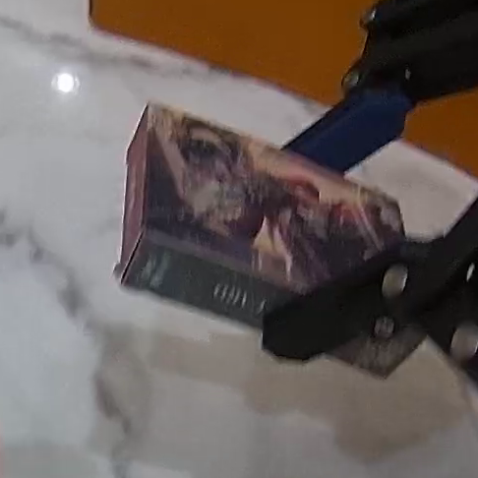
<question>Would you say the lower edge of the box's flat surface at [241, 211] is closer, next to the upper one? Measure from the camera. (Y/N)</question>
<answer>Y</answer>
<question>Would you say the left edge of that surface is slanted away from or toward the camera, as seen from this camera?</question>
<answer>toward</answer>
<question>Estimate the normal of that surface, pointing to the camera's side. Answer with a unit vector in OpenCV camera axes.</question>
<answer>(0.40, -0.58, -0.71)</answer>
